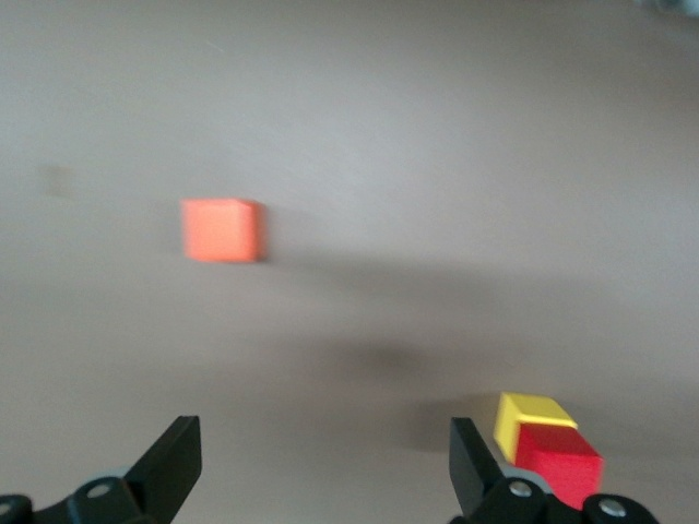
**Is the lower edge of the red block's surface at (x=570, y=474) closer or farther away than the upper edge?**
Farther away

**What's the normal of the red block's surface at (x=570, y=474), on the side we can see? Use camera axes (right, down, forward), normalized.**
(-0.08, 0.09, -0.99)

